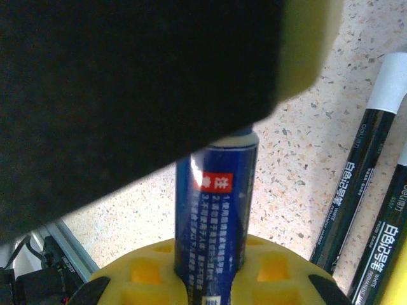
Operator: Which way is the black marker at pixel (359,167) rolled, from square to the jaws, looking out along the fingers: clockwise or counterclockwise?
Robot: Clockwise.
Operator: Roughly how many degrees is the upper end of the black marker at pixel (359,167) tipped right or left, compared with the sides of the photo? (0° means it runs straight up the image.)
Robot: Right by 22°.
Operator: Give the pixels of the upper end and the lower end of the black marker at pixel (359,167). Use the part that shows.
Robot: (404,53) and (319,268)
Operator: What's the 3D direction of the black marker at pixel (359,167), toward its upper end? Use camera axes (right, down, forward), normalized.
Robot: [0.26, -0.95, -0.18]
